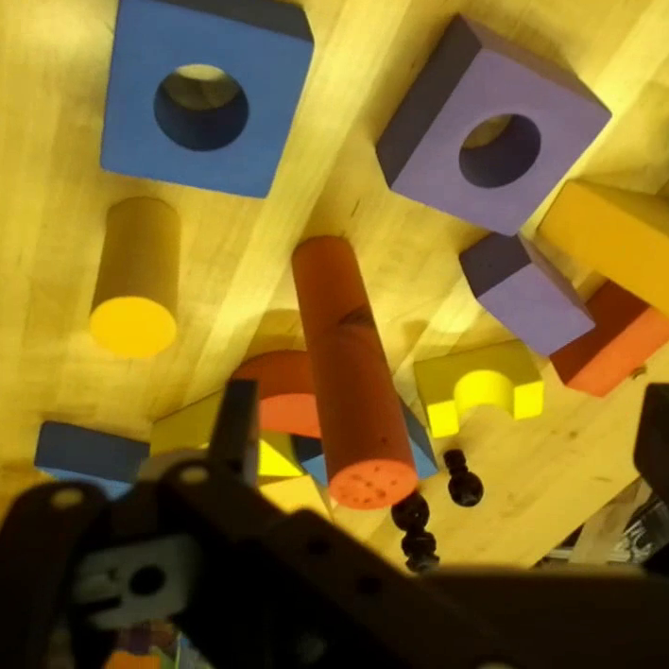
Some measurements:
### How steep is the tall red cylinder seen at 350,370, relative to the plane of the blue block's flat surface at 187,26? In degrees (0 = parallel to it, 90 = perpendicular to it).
88 degrees.

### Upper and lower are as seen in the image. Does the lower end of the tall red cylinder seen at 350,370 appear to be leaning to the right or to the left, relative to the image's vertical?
Right.

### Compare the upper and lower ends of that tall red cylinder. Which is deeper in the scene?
Upper.

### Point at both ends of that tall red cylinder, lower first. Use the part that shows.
383,507 and 318,237

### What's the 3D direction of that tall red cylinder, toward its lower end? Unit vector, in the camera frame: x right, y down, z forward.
[0.16, 0.69, -0.70]

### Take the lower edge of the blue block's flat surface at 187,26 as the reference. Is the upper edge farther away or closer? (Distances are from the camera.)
Closer.

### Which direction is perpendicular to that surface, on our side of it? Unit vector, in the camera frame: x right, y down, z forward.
[0.14, 0.71, -0.69]

